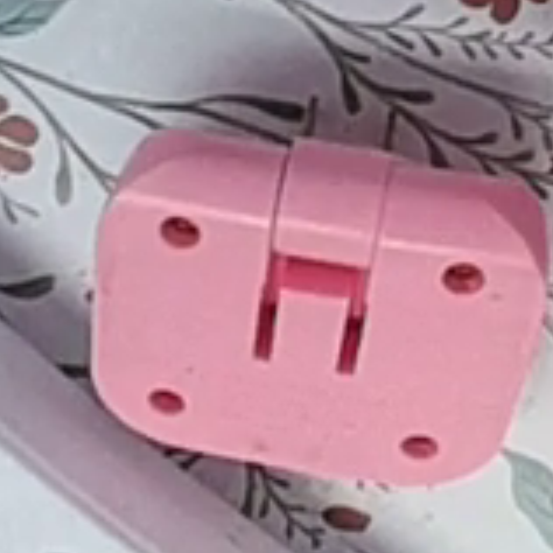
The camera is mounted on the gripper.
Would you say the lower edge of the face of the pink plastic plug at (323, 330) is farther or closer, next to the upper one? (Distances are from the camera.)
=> farther
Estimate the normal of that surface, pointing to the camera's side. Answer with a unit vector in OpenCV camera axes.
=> x=-0.16, y=0.61, z=-0.78
